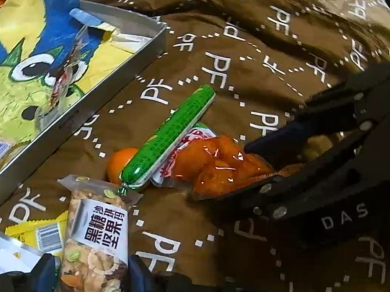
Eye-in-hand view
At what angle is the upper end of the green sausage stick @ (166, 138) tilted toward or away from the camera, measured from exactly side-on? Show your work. Ends: upper (211, 87); lower (119, 189)
Axis, lower to upper (right, down, forward): x=0.46, y=-0.58, z=0.68
Result: 43 deg away from the camera
